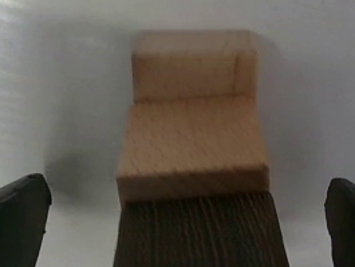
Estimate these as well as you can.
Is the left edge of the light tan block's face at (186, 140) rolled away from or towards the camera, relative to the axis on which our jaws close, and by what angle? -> 4° away from the camera
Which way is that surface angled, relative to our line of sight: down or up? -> Up
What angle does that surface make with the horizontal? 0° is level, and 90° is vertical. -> 89°
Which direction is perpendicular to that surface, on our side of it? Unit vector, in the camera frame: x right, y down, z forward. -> (-0.11, -0.84, -0.54)
